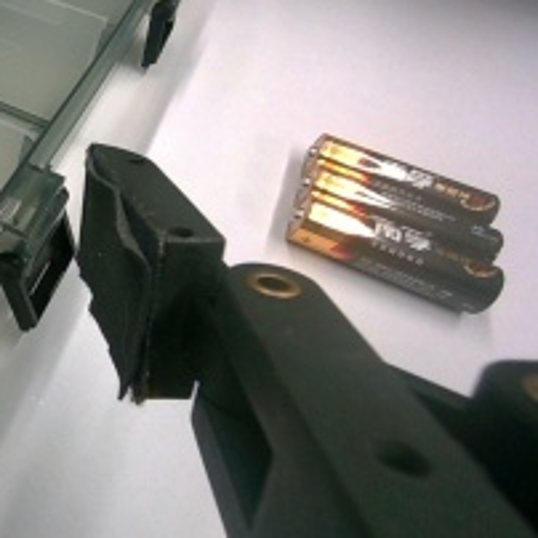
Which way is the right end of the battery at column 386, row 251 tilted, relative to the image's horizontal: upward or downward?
down
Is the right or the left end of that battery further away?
right
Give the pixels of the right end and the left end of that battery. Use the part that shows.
column 497, row 296 and column 293, row 213
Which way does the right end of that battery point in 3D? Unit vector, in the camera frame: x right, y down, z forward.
x=0.89, y=0.42, z=0.17
